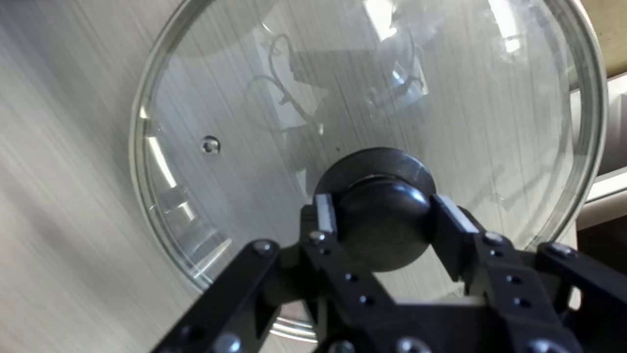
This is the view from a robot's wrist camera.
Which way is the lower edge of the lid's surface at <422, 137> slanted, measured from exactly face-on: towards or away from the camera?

away

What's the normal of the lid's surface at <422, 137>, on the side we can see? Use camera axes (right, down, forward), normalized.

[0.01, 0.45, -0.89]

